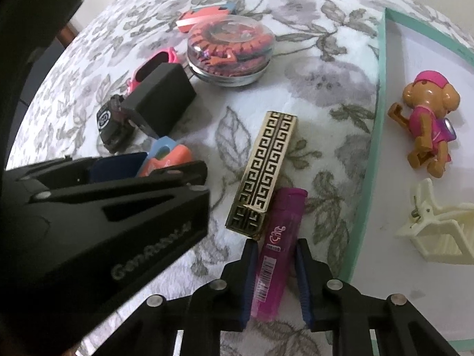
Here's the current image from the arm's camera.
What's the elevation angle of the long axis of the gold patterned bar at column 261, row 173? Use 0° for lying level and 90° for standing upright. 0 degrees
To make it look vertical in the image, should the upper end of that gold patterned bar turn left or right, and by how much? turn it 17 degrees left
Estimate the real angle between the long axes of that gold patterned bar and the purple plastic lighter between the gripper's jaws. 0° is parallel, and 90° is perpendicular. 4 degrees
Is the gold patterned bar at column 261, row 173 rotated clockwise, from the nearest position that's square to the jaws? yes
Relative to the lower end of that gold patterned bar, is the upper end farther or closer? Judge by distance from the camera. farther
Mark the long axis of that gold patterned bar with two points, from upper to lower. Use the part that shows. column 280, row 111 and column 243, row 235
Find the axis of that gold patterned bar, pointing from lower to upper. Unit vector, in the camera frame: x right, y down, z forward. (0.30, -0.94, 0.18)
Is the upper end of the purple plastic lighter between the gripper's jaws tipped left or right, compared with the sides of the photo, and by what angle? 13 degrees right
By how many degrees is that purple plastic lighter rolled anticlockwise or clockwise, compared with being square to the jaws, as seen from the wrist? 14 degrees clockwise
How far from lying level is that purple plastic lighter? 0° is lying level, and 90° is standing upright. 2 degrees
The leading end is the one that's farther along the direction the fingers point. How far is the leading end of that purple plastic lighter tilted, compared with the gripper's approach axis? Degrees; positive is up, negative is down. 62
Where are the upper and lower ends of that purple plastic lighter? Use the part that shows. column 291, row 186 and column 261, row 321
